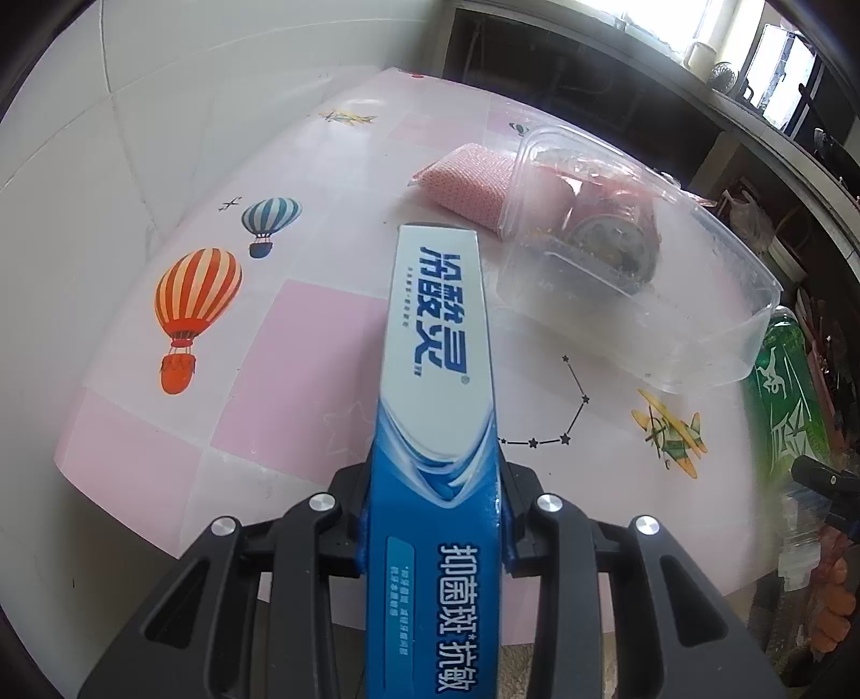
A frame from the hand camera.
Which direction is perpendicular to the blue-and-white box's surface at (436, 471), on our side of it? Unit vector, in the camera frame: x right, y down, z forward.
(0.06, -0.55, -0.84)
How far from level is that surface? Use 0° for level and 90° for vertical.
6 degrees
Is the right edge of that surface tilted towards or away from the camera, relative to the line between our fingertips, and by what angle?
Away by 2 degrees
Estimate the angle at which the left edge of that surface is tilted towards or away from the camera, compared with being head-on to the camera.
Towards by 4 degrees
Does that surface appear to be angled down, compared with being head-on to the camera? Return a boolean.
False
